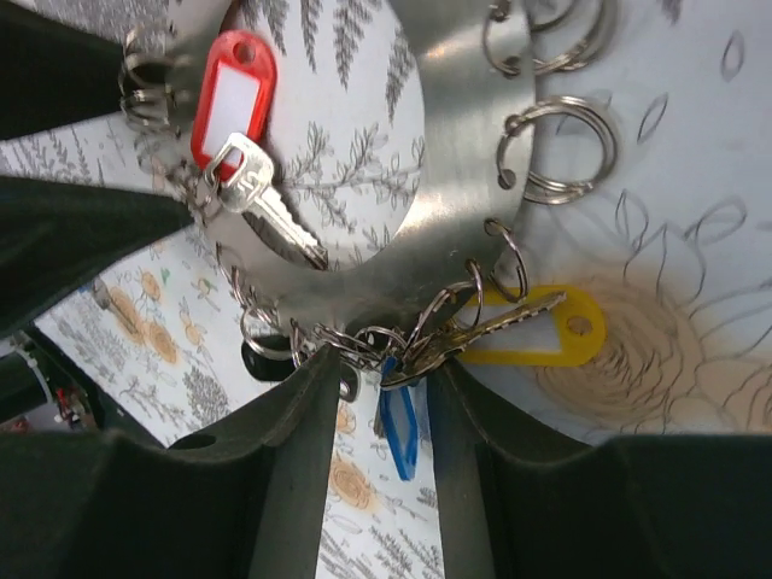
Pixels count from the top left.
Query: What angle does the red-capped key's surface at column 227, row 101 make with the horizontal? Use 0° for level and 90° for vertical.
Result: 16°
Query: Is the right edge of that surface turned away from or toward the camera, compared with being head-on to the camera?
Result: Toward
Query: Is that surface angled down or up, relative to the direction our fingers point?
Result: Up
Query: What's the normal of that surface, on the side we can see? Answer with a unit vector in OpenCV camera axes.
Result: (-0.36, 0.41, -0.84)
